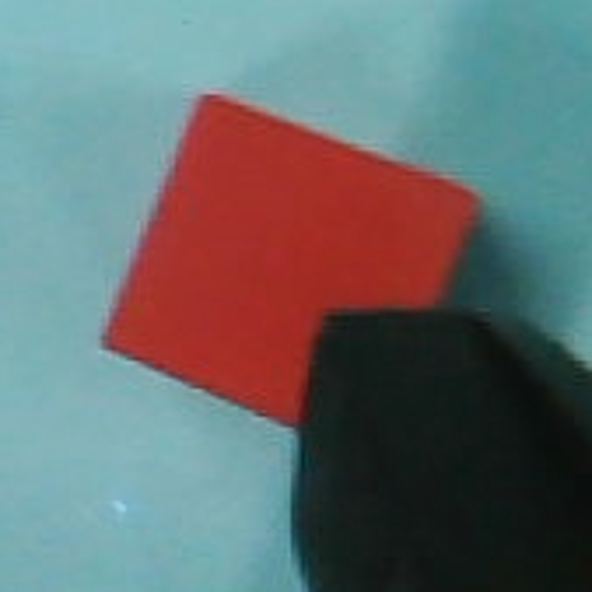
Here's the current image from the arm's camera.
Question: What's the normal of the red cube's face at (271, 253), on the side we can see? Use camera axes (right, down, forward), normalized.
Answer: x=0.00, y=0.05, z=-1.00

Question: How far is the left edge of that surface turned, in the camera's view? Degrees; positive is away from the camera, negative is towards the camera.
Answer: 1

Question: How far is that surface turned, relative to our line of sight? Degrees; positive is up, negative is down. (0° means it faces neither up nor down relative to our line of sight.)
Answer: -1

